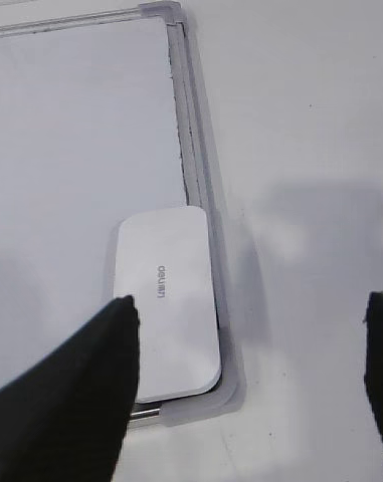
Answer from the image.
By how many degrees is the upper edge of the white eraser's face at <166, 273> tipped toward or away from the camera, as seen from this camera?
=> away by 35°
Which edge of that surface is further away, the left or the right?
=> left
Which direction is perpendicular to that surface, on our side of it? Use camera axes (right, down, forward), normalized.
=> x=-0.20, y=-0.61, z=-0.77
